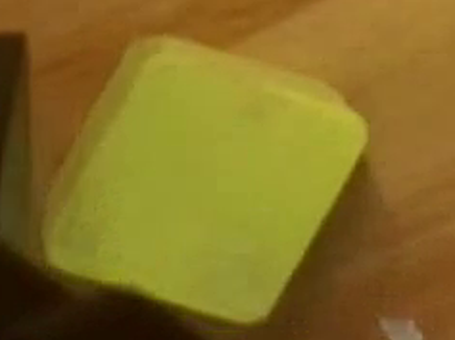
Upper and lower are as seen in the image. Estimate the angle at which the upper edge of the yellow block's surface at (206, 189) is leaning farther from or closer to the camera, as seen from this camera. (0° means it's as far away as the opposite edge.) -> Closer by 10°
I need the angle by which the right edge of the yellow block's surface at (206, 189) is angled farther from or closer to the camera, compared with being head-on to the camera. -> Farther by 6°
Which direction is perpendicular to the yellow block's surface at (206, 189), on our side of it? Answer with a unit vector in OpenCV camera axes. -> [0.11, 0.16, -0.98]
